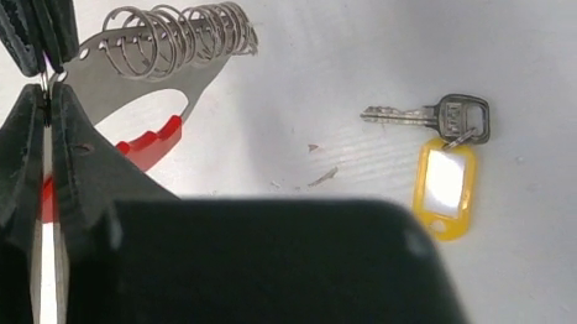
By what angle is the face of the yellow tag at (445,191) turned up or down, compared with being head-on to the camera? up by 1 degree
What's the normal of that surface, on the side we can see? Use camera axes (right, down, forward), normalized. x=-0.20, y=-0.04, z=-0.98
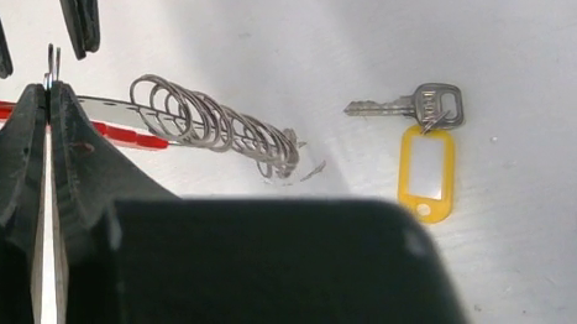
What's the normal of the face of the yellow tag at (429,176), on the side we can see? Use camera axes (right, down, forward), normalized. x=-0.26, y=-0.16, z=-0.95
